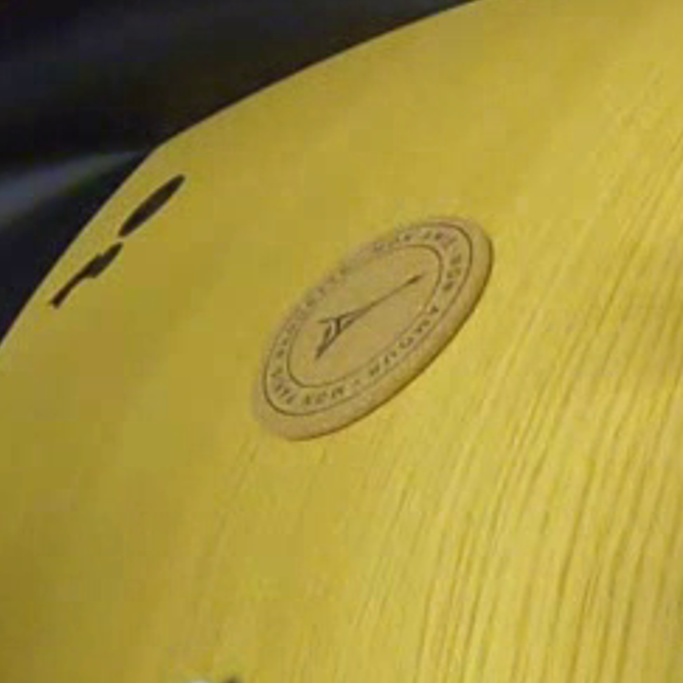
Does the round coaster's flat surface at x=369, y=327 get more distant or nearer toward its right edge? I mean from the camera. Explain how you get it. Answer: Normal (right, down, forward): [-0.62, -0.61, -0.49]
Result: Nearer
